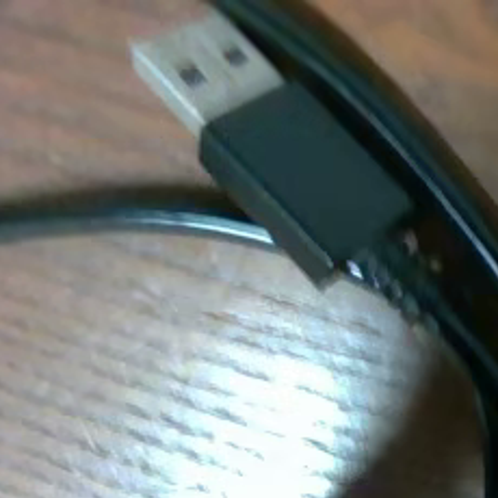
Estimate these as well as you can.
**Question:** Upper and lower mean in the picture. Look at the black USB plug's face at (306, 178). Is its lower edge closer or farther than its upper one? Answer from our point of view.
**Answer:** closer

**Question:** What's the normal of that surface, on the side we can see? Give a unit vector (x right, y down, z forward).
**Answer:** (-0.06, -0.44, -0.90)

